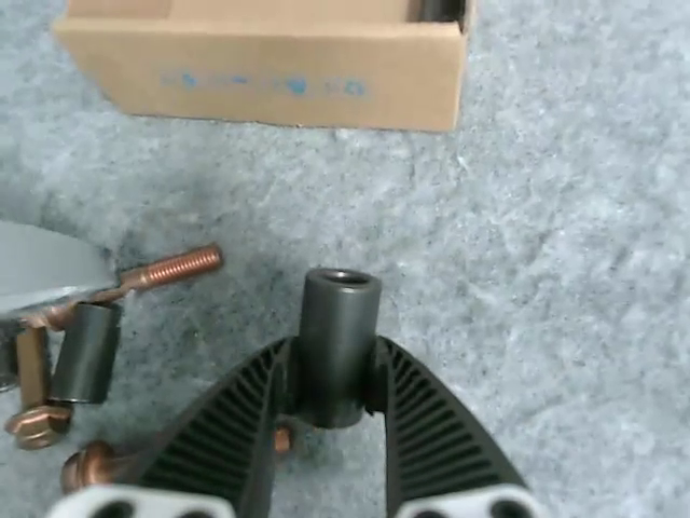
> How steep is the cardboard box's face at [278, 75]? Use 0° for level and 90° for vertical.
90°
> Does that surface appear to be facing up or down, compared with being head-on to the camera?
down
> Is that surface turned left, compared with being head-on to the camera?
yes
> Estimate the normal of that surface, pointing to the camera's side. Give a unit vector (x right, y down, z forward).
x=-0.17, y=0.93, z=-0.34
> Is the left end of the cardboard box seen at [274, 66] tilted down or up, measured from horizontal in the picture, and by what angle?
up by 2°
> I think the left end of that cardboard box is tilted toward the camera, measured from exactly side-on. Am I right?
no
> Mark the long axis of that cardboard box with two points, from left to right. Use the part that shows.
[58, 61] and [465, 72]
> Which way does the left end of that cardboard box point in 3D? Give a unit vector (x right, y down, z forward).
x=-0.98, y=-0.09, z=0.19
